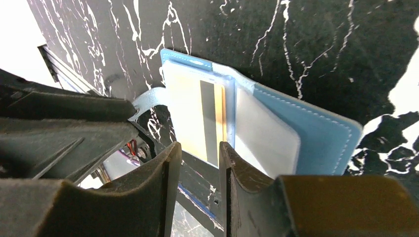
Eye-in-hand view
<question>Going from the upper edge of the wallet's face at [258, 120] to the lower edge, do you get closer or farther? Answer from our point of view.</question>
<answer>farther</answer>
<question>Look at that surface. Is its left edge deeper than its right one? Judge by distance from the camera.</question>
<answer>yes</answer>
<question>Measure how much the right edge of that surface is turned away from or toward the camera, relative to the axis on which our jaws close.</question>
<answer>toward by 42°</answer>
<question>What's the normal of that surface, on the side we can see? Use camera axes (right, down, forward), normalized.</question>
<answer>x=-0.66, y=0.44, z=-0.61</answer>
